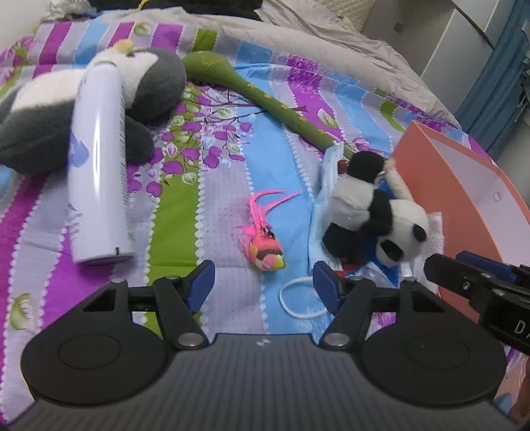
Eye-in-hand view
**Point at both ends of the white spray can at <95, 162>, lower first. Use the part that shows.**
<104, 264> and <106, 61>

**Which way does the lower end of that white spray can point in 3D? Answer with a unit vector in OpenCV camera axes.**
(0.26, 0.95, -0.17)

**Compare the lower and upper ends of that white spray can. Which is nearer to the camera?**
lower

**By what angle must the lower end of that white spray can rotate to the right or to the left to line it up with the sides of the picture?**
turn it 1 degree right

